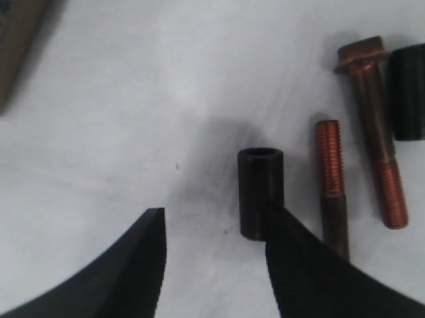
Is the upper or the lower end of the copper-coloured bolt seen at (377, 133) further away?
Lower.

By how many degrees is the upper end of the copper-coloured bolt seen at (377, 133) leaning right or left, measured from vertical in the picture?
Left by 12°.

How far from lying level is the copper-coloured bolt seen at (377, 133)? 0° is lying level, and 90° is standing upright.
2°.

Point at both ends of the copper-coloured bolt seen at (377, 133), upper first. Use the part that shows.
(359, 41) and (397, 228)

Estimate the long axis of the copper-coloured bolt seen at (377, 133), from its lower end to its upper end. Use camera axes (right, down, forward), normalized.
x=-0.25, y=-0.96, z=-0.15

